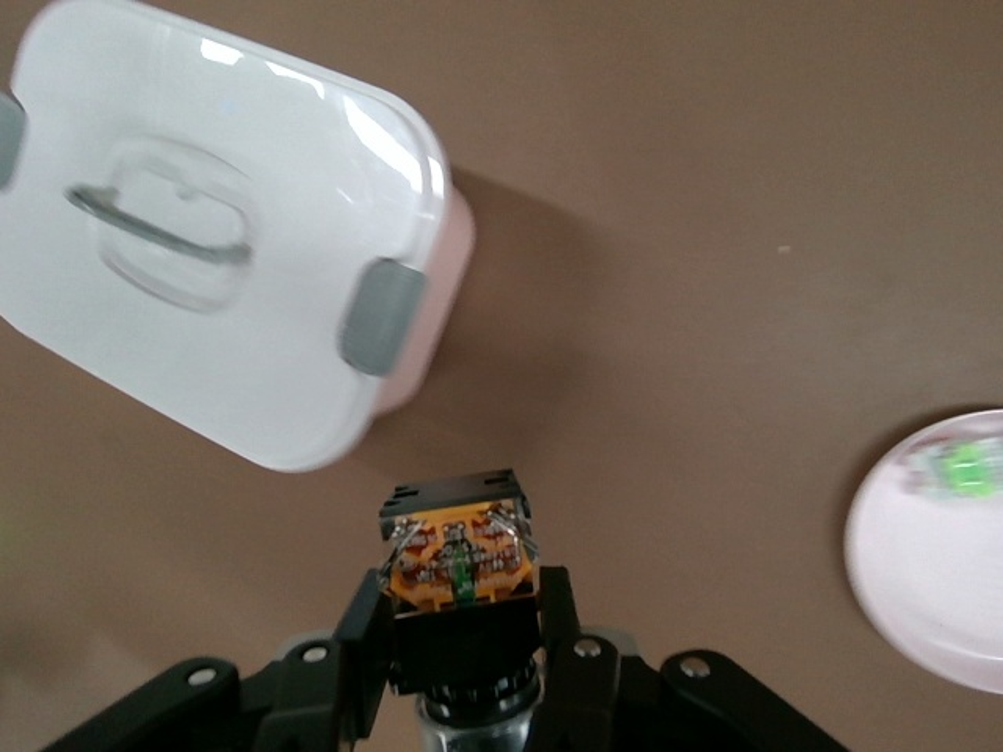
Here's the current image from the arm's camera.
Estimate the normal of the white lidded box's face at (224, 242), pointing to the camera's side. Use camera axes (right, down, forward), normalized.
(-0.28, 0.05, -0.96)

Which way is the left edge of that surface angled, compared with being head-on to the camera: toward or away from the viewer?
away from the viewer

